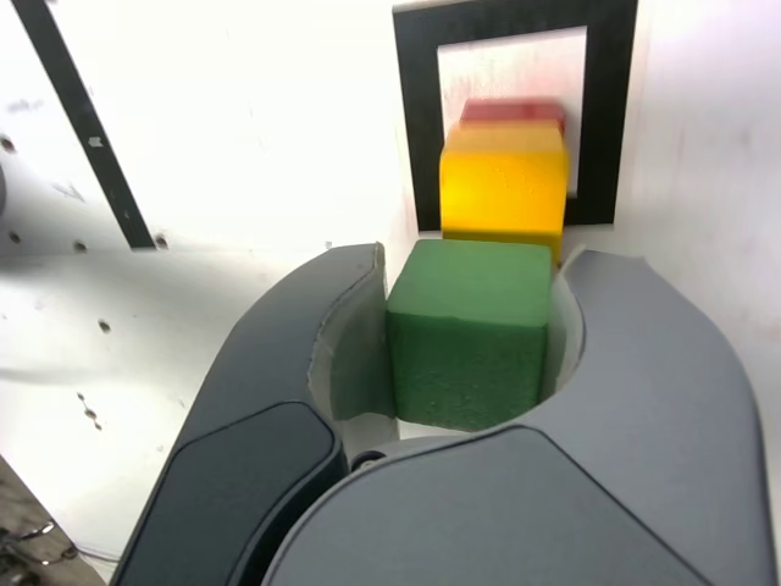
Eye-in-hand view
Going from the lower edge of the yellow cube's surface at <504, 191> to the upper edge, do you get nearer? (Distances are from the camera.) Yes
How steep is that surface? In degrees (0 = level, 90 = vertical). 4°
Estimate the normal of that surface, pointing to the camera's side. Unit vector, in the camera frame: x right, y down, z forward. [-0.23, 0.48, -0.85]
